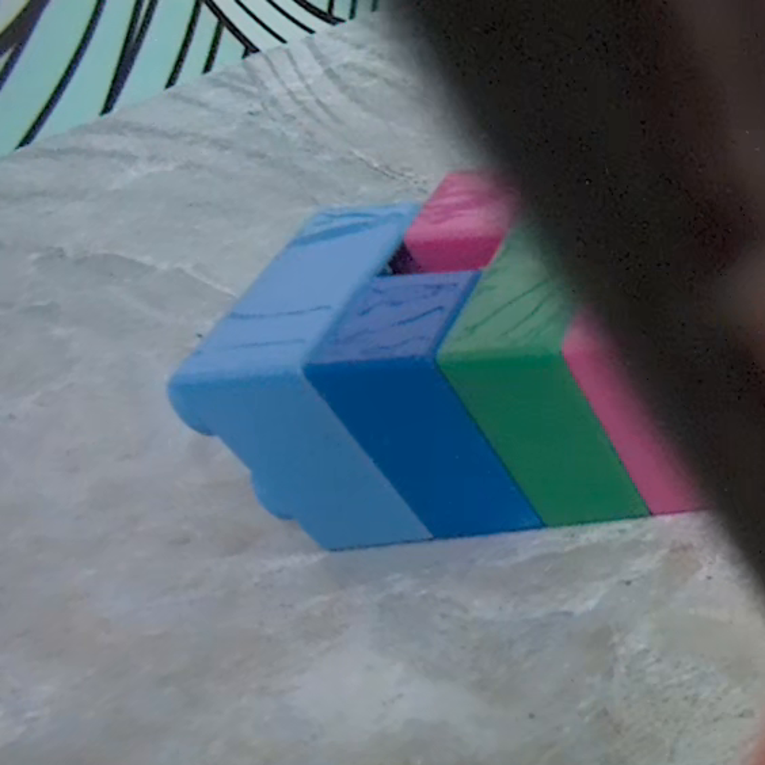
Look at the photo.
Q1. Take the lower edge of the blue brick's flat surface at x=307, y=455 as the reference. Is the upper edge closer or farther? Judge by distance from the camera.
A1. Closer

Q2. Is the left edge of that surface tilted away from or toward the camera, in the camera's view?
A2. Away

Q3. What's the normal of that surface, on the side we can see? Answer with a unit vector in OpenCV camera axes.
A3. [-0.32, 0.50, -0.80]

